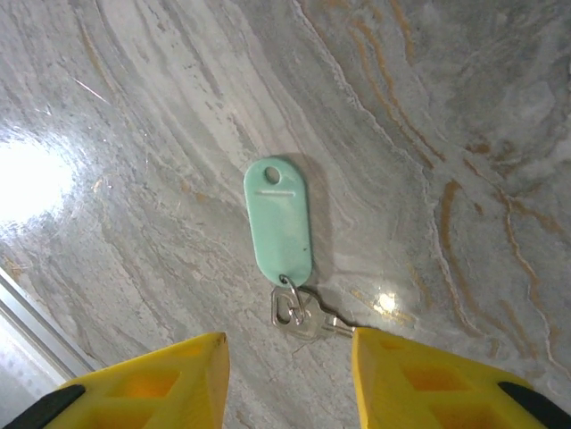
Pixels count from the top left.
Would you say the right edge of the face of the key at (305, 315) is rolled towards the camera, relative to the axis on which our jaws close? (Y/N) Y
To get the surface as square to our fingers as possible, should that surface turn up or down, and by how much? Turn it 1° up.
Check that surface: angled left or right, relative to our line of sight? Left.
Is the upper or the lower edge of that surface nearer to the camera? The upper edge.
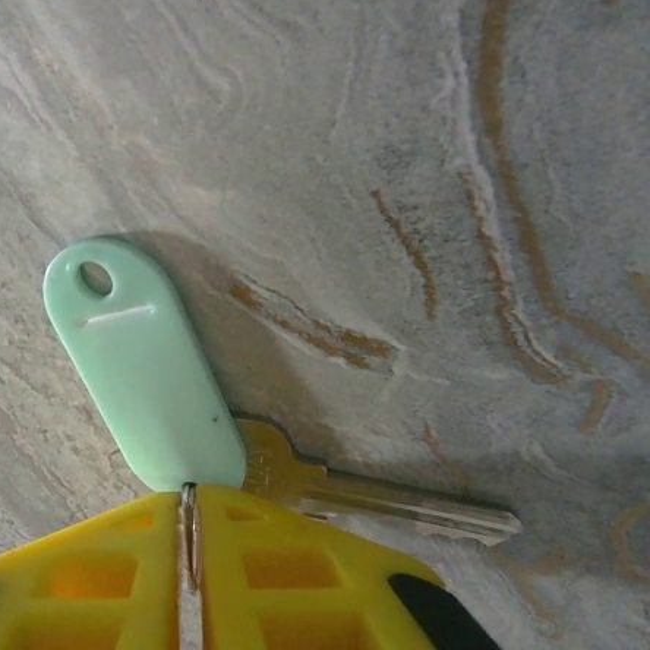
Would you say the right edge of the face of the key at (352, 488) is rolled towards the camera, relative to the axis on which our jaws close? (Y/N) Y
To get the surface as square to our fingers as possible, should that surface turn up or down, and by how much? 0°.
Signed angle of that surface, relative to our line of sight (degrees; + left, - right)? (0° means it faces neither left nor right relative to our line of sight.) 3
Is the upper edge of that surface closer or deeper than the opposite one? Closer.
